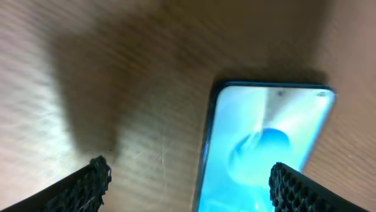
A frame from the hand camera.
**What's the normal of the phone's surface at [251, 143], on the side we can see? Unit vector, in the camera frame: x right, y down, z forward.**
x=0.18, y=0.44, z=-0.88

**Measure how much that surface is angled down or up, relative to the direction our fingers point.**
0°

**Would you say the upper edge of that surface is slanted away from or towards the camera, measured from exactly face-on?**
Towards the camera

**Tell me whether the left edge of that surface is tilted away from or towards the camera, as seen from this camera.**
Towards the camera

